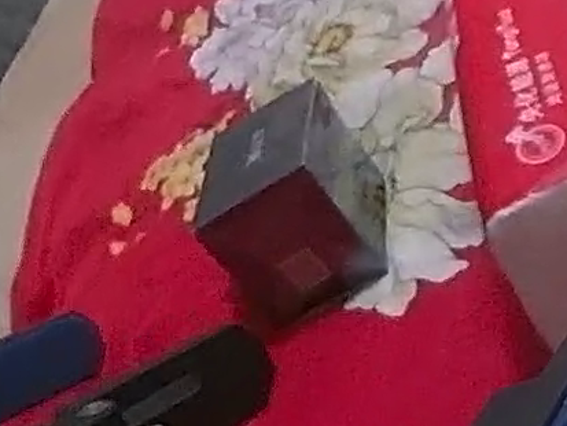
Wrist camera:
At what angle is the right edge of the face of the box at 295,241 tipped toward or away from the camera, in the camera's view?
toward by 6 deg

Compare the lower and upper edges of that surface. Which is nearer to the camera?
upper

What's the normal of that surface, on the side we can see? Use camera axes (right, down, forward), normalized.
[-0.10, 0.61, -0.79]

